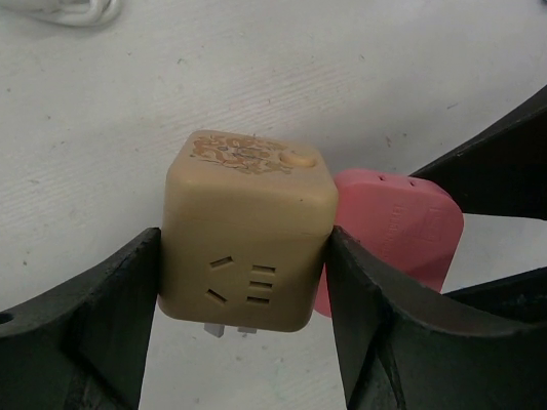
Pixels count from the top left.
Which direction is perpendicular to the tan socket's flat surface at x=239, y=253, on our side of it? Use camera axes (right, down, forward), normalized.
x=0.03, y=0.41, z=-0.91
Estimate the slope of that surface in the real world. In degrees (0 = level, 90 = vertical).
25 degrees
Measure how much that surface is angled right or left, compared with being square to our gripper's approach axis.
0 degrees
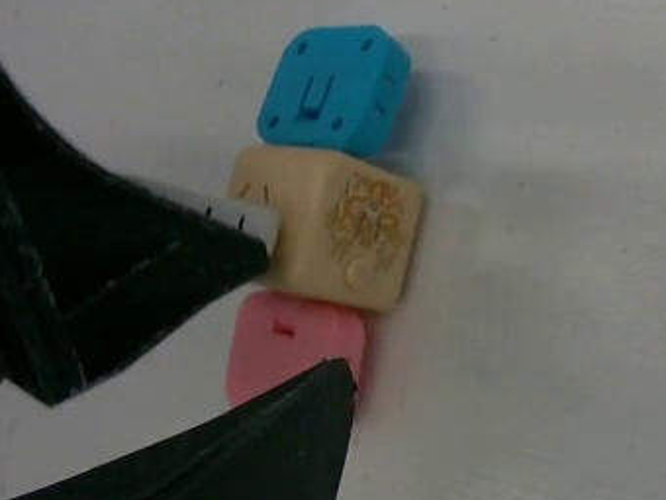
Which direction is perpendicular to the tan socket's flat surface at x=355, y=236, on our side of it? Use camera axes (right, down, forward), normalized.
x=0.66, y=0.10, z=-0.74
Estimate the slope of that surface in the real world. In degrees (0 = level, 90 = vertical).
82 degrees
